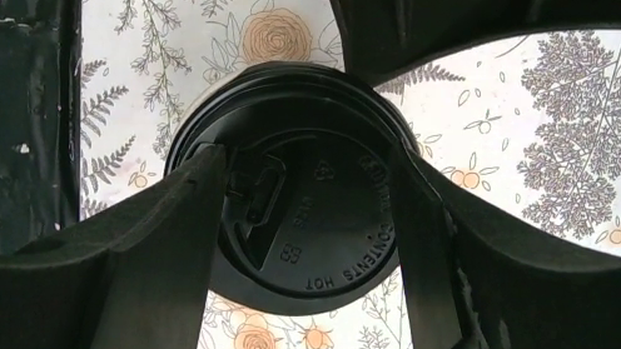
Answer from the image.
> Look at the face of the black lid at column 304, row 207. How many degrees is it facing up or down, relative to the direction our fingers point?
34 deg up
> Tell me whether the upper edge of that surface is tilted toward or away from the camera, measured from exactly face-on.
toward
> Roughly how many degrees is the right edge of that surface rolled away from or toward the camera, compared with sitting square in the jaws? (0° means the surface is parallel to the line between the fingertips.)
1 deg away
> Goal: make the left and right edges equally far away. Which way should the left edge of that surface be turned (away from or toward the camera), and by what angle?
0 deg
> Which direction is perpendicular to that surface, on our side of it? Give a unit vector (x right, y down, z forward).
x=0.00, y=0.43, z=-0.91
